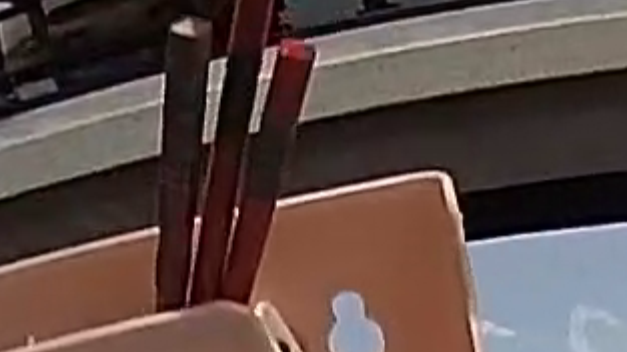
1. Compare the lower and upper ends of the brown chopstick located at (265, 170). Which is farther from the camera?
lower
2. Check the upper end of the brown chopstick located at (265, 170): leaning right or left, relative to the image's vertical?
right
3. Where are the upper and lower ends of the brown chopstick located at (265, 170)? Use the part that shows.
(299, 39) and (231, 303)
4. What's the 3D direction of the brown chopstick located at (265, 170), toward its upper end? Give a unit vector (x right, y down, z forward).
[0.23, -0.78, -0.58]
